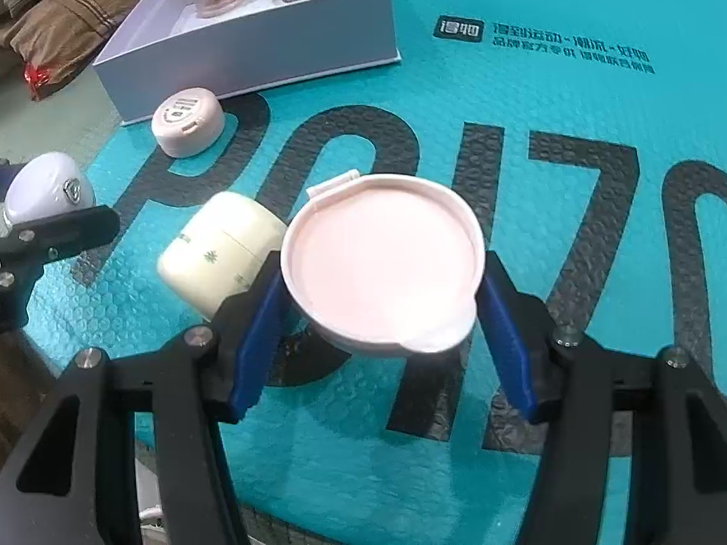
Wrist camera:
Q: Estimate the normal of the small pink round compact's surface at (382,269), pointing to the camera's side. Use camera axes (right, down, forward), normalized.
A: (-0.06, -0.43, -0.90)
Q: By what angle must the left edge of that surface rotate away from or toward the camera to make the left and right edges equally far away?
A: turn it 1 degree toward the camera
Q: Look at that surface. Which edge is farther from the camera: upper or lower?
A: the upper edge
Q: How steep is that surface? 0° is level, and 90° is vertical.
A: 4 degrees
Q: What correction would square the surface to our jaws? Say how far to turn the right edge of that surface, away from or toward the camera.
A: turn it 2 degrees away from the camera
